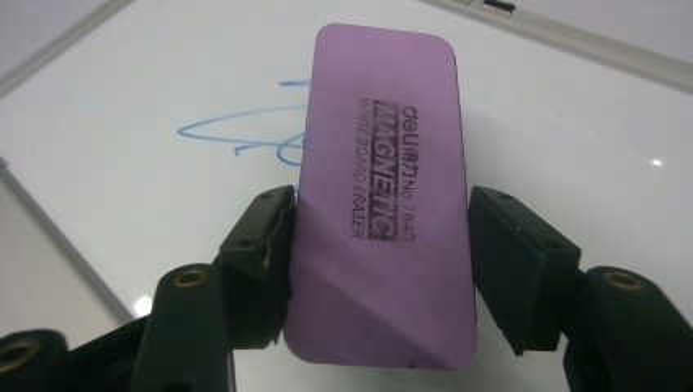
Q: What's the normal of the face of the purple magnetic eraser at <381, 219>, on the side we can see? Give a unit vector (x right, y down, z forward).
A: [0.04, -0.33, -0.94]
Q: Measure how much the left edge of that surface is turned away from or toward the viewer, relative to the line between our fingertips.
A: 2° toward.
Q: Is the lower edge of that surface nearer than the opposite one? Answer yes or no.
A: Yes.
